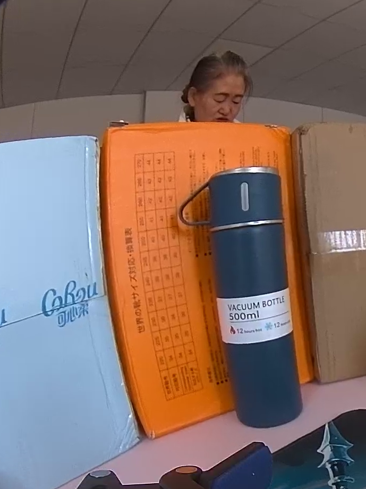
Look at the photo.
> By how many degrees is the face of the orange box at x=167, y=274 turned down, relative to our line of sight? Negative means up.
-1
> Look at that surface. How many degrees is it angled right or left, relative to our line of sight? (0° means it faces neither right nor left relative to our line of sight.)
13 degrees right
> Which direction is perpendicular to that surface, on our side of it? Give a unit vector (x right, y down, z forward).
[0.27, -0.09, -0.96]
